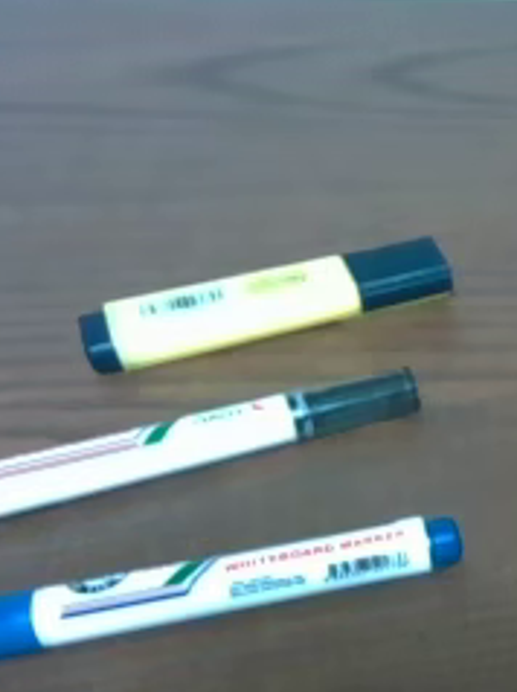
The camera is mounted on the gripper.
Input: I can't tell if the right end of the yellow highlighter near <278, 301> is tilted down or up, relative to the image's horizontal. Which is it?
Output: up
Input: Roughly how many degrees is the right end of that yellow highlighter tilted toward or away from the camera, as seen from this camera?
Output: away by 4 degrees
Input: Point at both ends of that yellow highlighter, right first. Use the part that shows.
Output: <448, 261> and <84, 346>
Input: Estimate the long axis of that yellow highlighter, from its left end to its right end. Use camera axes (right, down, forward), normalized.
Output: x=0.96, y=-0.29, z=0.03
